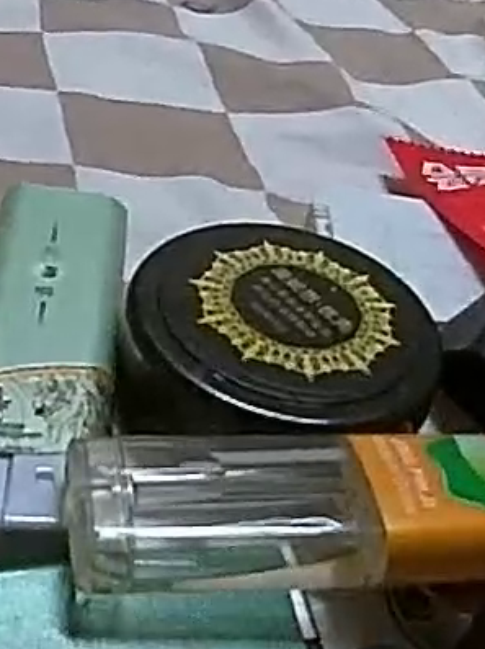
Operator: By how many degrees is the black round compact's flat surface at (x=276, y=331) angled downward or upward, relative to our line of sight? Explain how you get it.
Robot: Normal (right, down, forward): (0.17, -0.77, -0.61)
Result: 52° up
